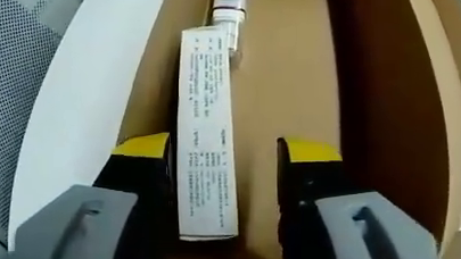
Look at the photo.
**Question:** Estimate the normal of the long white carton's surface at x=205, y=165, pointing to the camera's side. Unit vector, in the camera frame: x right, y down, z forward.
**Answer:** (0.00, -0.34, -0.94)

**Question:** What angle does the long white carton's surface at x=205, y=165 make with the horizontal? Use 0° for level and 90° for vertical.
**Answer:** 8°

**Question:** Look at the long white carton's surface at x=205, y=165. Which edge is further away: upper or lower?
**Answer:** upper

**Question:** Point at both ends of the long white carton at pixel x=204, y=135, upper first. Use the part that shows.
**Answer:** x=204, y=27 and x=208, y=240

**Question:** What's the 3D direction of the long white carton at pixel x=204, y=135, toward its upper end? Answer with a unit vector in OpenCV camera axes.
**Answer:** (-0.06, -0.94, 0.32)

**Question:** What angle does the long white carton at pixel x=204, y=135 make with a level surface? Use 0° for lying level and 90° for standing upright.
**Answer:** 7°

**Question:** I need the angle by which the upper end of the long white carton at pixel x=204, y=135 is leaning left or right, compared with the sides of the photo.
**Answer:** left by 1°

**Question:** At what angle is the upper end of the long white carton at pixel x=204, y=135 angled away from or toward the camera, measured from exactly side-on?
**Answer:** away by 22°

